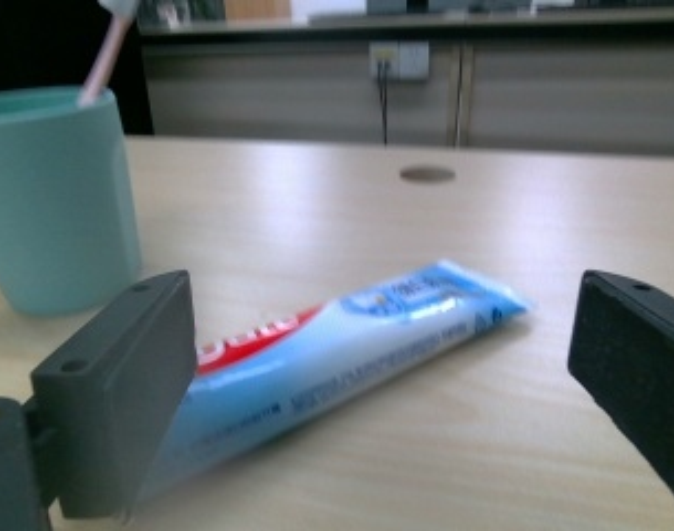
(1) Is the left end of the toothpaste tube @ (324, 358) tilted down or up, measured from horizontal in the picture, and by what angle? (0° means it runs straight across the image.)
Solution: down by 27 deg
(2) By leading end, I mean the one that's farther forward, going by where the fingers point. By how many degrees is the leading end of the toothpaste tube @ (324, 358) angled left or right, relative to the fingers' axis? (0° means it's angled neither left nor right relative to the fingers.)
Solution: right by 49 deg
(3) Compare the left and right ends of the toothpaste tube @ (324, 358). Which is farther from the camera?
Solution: right
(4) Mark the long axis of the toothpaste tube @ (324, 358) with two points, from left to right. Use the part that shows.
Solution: (127, 460) and (503, 265)
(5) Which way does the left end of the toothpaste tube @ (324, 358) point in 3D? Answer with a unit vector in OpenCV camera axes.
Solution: [-0.76, 0.29, -0.59]
